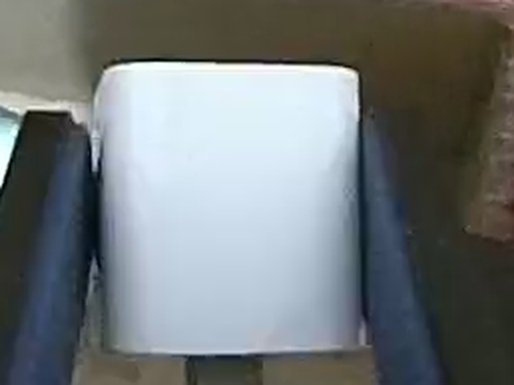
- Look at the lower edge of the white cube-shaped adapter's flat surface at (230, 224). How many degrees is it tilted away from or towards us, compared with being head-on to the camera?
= away from us by 4°
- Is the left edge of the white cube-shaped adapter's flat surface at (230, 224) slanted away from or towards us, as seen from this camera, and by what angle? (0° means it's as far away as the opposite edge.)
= towards us by 1°
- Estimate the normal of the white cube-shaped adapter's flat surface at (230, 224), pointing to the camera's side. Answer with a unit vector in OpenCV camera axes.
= (0.05, 0.04, -1.00)
